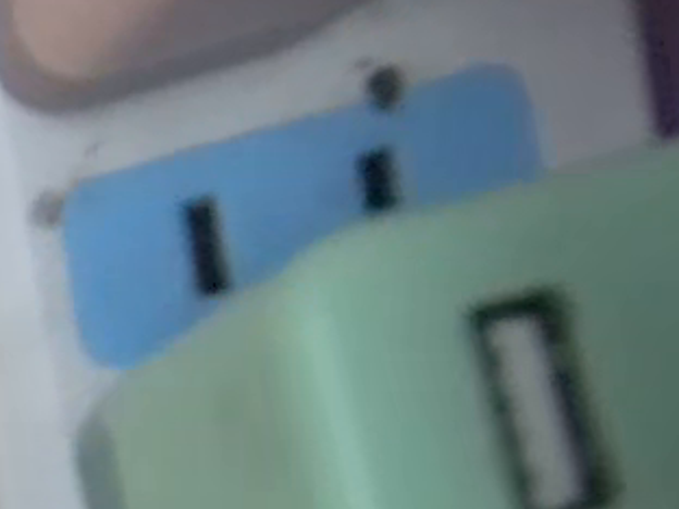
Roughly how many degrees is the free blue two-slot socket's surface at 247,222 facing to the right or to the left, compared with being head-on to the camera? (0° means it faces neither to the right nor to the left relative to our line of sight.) to the right by 14°
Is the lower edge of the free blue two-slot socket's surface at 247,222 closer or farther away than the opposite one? closer
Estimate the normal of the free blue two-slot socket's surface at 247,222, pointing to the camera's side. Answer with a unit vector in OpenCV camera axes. (0.28, -0.18, -0.94)
